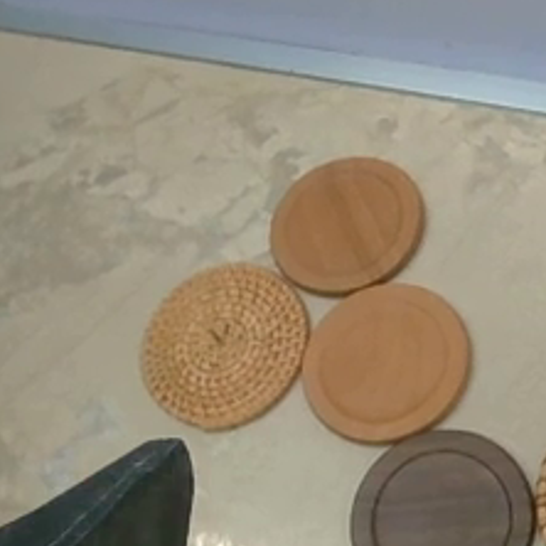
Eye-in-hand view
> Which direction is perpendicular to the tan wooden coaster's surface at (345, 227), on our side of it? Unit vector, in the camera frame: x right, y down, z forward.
x=-0.36, y=-0.47, z=-0.80
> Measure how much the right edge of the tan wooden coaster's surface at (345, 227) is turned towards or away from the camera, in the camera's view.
Towards by 20 deg.
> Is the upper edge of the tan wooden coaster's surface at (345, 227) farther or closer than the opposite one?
Farther.
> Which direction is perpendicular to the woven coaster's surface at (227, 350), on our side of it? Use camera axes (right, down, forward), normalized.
x=-0.36, y=-0.47, z=-0.81
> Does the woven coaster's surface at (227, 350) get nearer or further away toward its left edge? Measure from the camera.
Further away.
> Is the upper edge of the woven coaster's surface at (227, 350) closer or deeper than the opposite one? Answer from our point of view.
Deeper.
